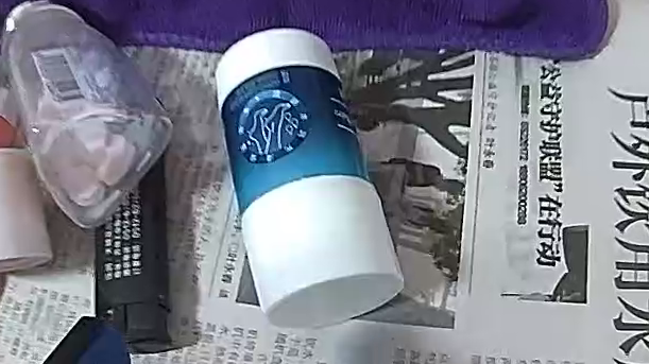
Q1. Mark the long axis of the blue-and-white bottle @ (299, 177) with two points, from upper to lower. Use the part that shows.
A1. (267, 30) and (336, 324)

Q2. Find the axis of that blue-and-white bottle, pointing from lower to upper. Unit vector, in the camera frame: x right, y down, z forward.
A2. x=-0.22, y=-0.87, z=0.45

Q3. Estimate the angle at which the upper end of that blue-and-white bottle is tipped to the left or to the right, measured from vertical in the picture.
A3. left by 13 degrees

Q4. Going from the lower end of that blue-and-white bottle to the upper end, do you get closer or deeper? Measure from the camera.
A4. deeper

